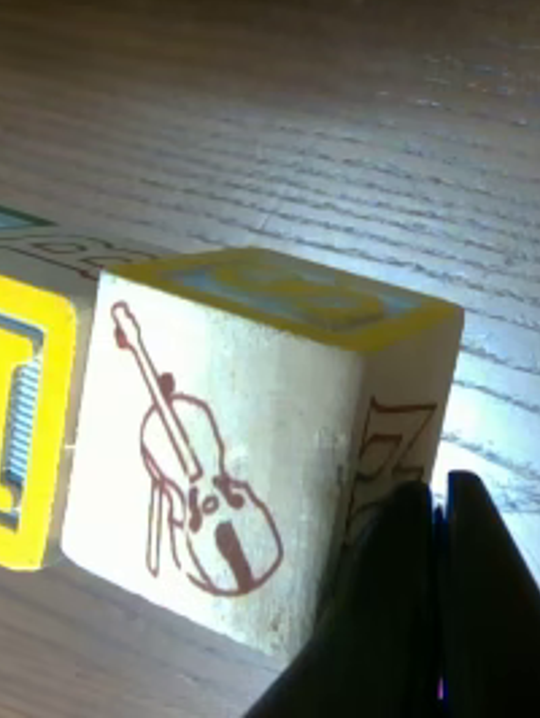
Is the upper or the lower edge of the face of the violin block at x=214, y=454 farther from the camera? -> the lower edge
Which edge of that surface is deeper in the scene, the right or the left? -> the left edge
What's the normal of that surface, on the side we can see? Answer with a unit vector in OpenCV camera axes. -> x=-0.46, y=0.18, z=-0.87
